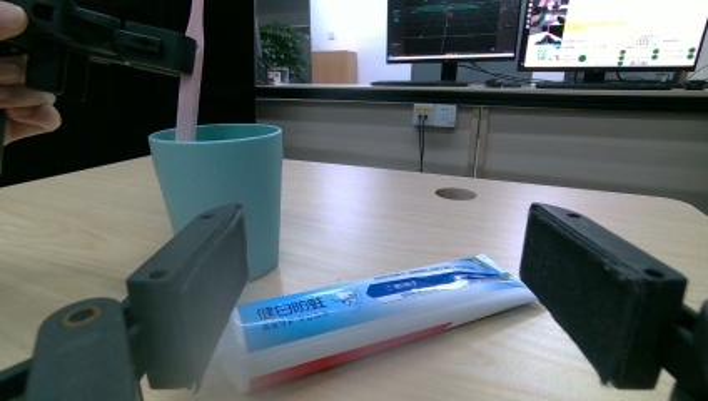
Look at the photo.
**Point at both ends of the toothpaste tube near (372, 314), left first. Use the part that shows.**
(216, 359) and (523, 269)

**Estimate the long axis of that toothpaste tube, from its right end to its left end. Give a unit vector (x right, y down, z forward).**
x=-0.87, y=0.10, z=-0.48

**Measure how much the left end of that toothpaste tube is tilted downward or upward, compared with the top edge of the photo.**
down by 16 degrees

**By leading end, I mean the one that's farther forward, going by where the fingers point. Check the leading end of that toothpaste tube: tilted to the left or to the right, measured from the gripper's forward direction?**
right

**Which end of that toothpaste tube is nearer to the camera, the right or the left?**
left

